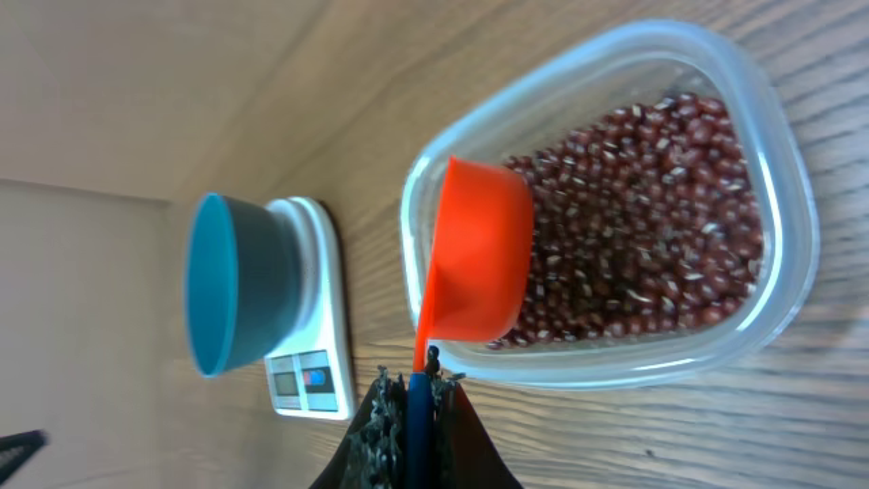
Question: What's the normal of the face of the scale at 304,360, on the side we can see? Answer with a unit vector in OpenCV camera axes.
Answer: [-0.72, 0.05, -0.69]

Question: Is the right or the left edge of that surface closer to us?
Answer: the right edge

